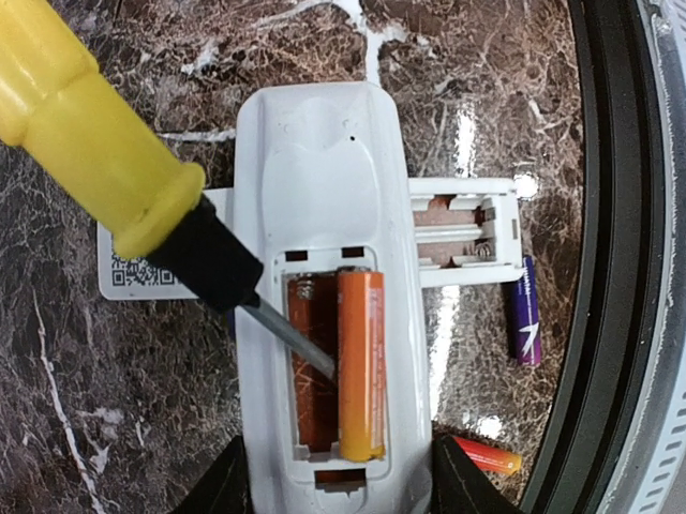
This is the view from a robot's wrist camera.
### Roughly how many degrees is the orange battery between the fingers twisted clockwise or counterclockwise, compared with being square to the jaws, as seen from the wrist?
1 deg CW

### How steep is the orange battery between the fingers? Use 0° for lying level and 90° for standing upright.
7 deg

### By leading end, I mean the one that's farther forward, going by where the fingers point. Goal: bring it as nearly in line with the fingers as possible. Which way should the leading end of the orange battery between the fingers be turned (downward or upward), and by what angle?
turn it 59 deg down

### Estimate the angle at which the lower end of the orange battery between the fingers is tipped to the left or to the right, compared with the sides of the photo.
0 deg

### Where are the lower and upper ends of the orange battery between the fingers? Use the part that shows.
column 361, row 462 and column 360, row 271

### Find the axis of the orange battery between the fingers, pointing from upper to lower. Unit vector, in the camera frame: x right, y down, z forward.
x=0.01, y=0.99, z=-0.13

